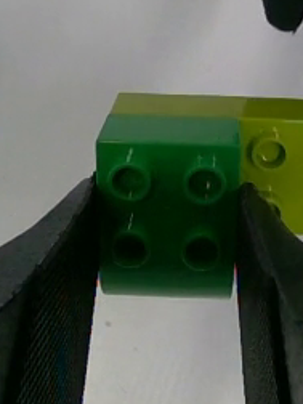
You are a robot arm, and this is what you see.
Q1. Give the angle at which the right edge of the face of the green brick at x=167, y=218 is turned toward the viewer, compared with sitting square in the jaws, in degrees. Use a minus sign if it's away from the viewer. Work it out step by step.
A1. Normal (right, down, forward): (-0.05, 0.37, -0.93)
Line between the fingertips: (1.00, 0.02, -0.07)
Result: -1

